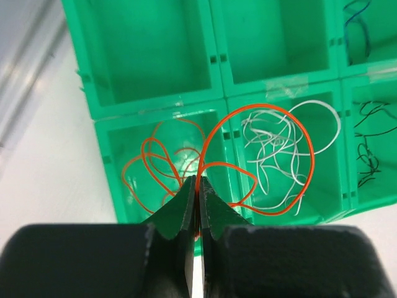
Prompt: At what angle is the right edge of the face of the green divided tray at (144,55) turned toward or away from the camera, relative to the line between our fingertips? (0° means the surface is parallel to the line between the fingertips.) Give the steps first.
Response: Normal (right, down, forward): [0.15, 0.13, -0.98]
Line between the fingertips: [1.00, 0.00, -0.01]
Result: away from the camera by 9 degrees

